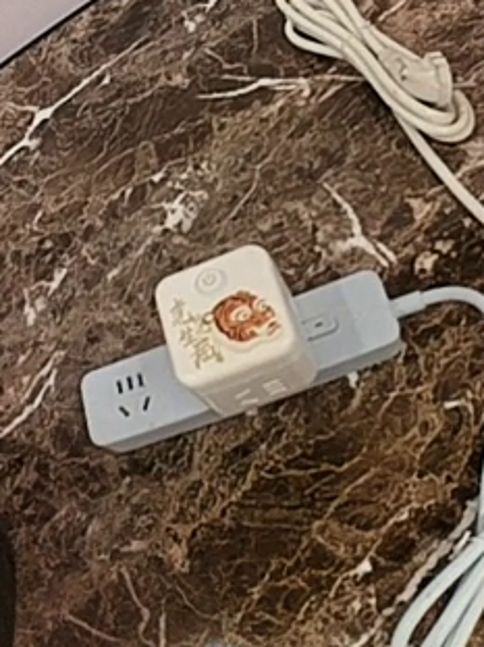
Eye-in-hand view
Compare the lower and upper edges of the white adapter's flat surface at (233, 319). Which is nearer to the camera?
the lower edge
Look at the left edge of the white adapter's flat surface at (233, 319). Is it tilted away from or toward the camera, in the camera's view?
away from the camera
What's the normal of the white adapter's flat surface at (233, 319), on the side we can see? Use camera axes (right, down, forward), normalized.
x=-0.27, y=-0.36, z=-0.89
